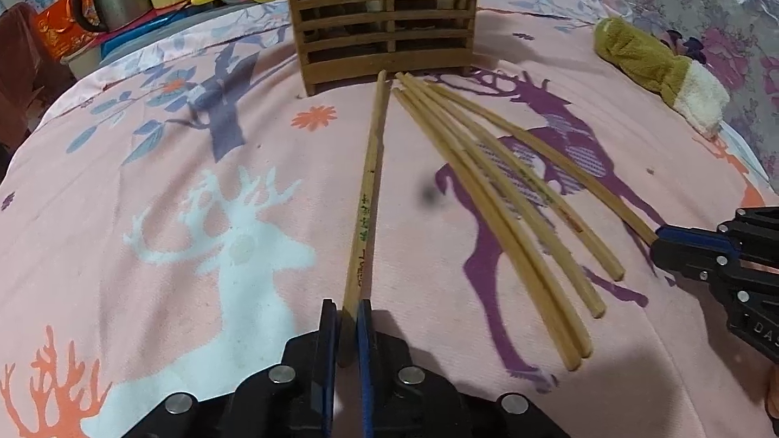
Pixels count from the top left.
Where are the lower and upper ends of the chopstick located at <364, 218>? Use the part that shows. <341, 365> and <384, 70>
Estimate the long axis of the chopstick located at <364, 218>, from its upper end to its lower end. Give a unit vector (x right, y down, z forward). [-0.07, 0.78, -0.62]
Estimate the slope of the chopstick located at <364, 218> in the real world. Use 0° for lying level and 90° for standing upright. 1°
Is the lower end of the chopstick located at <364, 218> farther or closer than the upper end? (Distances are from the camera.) closer
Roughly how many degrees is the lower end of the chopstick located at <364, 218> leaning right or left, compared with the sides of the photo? left by 8°
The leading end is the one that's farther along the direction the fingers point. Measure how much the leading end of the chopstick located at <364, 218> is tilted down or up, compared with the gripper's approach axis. up by 38°
